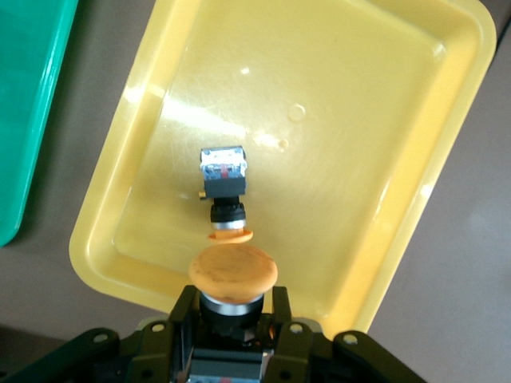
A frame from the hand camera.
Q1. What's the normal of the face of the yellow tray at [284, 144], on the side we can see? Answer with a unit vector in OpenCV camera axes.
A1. [0.12, 0.13, -0.99]

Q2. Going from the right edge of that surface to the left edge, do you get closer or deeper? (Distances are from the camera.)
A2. closer

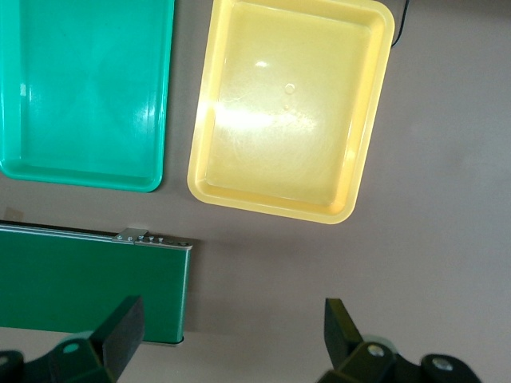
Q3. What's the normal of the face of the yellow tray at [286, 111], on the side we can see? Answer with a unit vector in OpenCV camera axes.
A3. [0.01, 0.15, -0.99]

